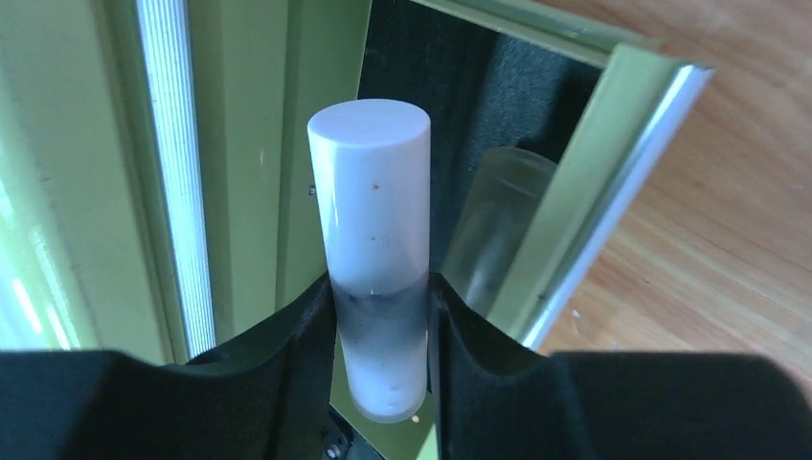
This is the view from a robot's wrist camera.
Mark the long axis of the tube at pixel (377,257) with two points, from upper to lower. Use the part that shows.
(366,99) and (389,422)

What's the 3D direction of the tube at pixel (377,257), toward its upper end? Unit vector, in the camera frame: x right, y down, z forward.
[-0.02, -0.83, -0.56]

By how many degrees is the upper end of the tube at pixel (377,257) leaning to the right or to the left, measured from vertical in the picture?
4 degrees left

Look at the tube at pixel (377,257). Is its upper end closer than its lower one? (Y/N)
Y

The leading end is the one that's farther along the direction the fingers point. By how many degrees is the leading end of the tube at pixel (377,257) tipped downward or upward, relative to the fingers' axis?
74 degrees up

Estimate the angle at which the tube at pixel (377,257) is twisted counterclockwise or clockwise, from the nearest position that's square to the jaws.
1 degree CCW

